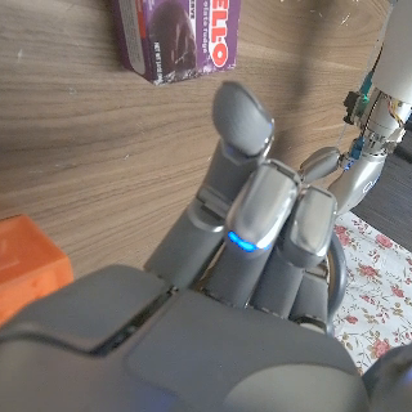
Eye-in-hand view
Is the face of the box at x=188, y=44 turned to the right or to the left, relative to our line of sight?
Right
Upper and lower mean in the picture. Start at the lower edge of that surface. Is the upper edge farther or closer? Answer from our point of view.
Closer
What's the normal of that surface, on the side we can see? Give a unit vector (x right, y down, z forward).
[0.71, 0.45, -0.54]
